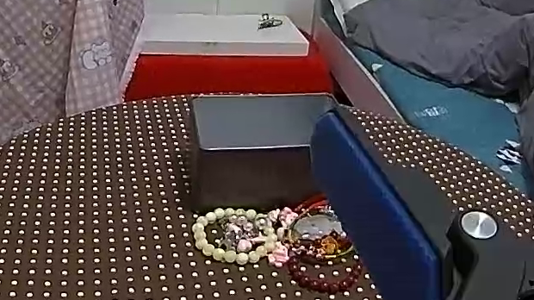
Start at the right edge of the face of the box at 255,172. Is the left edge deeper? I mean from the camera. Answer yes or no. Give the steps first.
Normal (right, down, forward): (0.22, 0.52, -0.83)
Result: no

